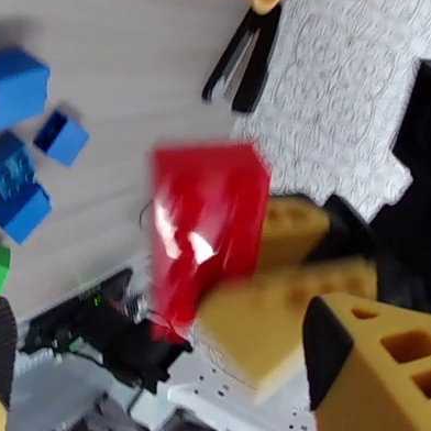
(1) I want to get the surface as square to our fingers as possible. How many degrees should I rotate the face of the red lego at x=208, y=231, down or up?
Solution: Turn it 7 degrees down.
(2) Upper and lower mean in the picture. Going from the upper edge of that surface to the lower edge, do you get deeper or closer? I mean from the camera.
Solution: Deeper.
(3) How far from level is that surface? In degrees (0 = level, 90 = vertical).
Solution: 44 degrees.
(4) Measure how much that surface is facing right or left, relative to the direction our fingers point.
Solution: 11 degrees right.
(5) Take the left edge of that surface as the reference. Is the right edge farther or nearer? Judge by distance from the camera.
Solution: Farther.
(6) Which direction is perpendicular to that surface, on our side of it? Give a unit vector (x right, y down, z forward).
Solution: (0.33, 0.55, -0.77)
